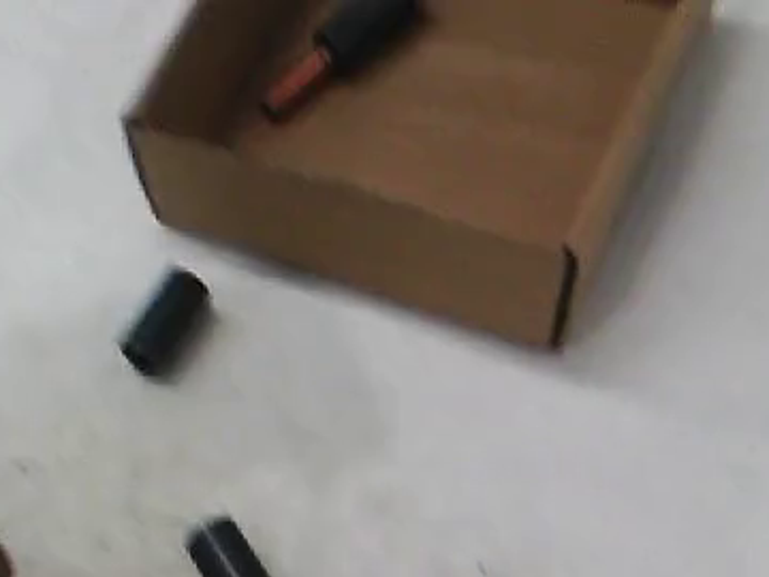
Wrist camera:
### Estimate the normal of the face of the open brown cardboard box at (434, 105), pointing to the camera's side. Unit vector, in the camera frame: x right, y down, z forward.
(0.00, -0.54, -0.84)

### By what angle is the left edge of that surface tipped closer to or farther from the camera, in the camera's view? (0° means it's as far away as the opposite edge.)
Closer by 2 deg

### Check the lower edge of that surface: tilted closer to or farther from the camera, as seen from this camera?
Closer

